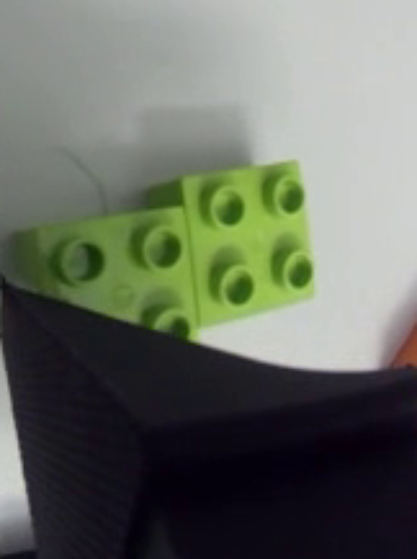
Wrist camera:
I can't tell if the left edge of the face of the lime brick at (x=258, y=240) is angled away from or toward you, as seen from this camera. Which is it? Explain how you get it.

Normal (right, down, forward): x=0.48, y=0.06, z=-0.88
Result: toward

